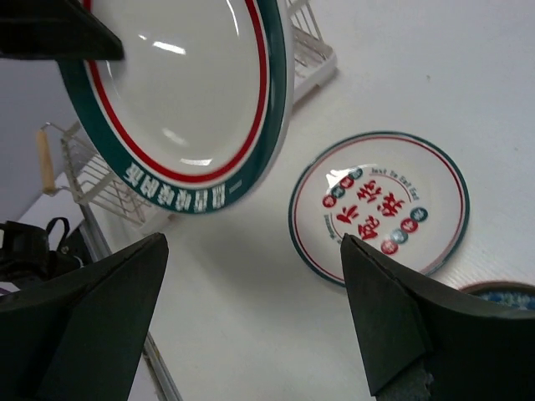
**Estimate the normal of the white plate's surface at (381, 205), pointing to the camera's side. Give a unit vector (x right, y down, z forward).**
(-0.41, -0.42, -0.81)

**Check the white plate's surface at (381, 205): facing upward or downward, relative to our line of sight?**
up

